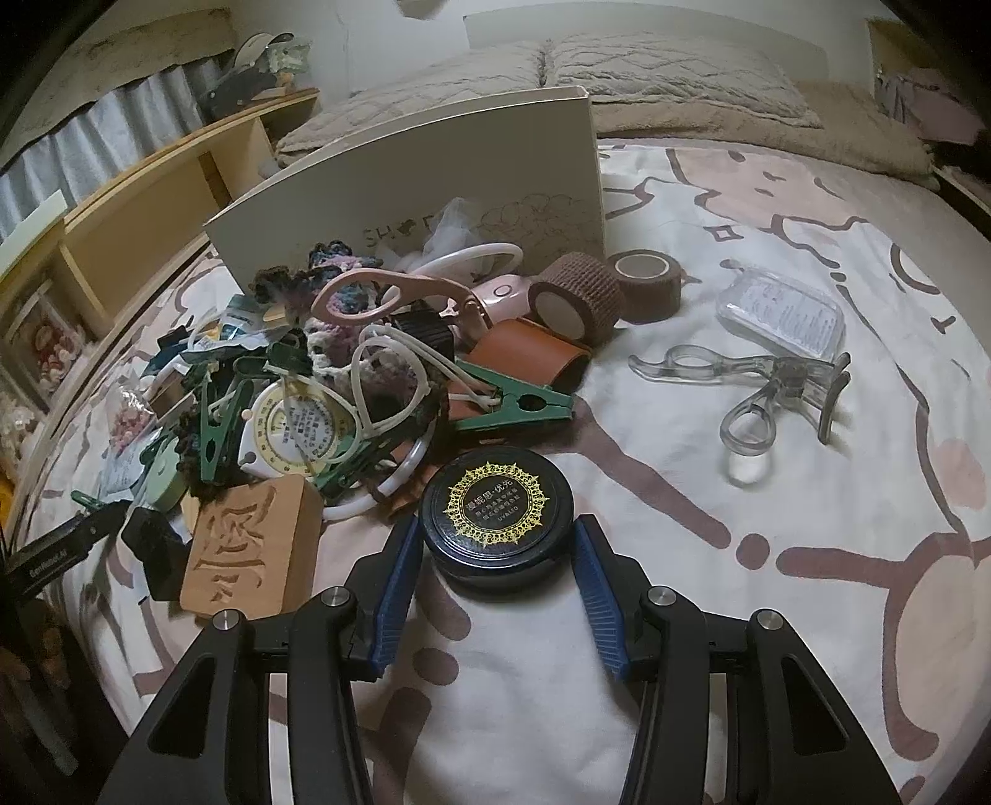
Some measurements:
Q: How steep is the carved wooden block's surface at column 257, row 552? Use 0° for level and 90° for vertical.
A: 4 deg
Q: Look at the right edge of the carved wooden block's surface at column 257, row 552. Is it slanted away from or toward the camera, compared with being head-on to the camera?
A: Toward
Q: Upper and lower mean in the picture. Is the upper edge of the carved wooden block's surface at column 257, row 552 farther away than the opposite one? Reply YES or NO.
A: YES
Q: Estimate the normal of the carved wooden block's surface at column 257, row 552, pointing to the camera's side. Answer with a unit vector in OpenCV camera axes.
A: x=-0.26, y=-0.64, z=-0.72
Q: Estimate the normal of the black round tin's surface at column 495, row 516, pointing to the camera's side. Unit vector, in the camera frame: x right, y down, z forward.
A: x=-0.11, y=-0.69, z=-0.72
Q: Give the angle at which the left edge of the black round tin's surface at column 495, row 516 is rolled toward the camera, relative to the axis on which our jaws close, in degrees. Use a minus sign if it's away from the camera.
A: -6
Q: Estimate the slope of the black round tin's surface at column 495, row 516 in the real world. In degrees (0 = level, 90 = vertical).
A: 5 deg
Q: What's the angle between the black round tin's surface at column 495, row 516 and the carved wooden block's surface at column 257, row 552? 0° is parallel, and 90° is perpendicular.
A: 9 deg
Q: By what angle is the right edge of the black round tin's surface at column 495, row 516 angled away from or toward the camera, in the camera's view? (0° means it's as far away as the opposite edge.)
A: Toward by 7 deg
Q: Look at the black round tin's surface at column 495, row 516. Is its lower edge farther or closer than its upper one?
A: Closer
